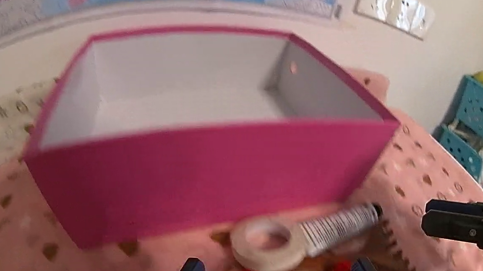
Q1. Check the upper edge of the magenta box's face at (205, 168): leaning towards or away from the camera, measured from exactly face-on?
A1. Towards

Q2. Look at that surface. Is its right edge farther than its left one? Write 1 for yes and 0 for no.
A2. 1

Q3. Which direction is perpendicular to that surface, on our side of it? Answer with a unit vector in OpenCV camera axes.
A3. x=0.29, y=0.61, z=-0.74

